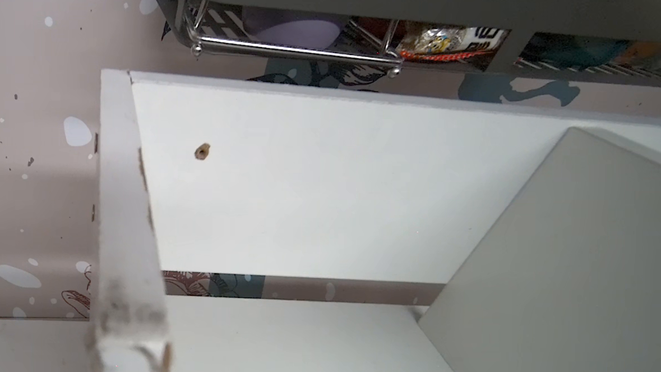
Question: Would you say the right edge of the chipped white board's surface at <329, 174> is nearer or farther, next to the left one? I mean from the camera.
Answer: farther

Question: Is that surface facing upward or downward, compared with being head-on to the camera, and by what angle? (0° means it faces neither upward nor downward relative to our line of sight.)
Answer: 32 deg downward

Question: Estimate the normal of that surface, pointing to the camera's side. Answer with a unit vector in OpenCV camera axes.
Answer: x=0.44, y=0.50, z=-0.75

